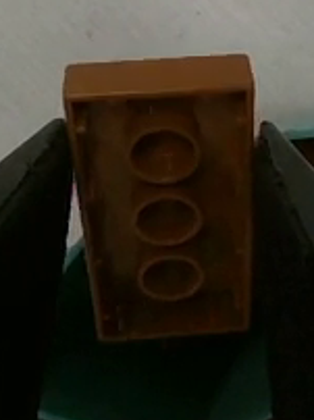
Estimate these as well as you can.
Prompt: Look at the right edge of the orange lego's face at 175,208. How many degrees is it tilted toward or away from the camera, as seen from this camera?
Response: away by 3 degrees

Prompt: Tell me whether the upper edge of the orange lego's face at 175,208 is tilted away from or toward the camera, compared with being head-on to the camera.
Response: toward

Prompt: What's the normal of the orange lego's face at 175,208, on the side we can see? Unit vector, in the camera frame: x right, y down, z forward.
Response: (0.03, 0.62, -0.78)

